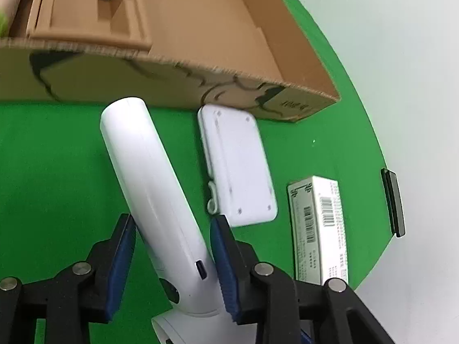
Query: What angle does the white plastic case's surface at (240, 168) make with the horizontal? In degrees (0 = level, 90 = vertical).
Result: 2°
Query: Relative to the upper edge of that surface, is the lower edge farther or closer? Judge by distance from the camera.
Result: closer
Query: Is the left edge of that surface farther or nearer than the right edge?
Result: nearer
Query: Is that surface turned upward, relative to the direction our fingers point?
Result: yes
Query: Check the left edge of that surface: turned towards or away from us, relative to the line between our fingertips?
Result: towards us
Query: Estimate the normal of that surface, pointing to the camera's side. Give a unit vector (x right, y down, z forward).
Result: x=0.60, y=-0.31, z=-0.73
